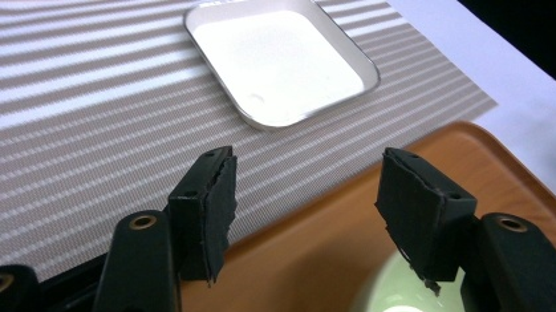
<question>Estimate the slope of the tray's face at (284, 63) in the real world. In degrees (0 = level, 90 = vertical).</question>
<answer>0 degrees</answer>
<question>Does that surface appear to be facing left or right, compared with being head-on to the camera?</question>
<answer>right</answer>
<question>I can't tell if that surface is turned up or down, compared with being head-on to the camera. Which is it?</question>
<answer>up</answer>
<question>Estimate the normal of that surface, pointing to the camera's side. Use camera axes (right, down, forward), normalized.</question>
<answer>x=0.22, y=-0.52, z=-0.83</answer>
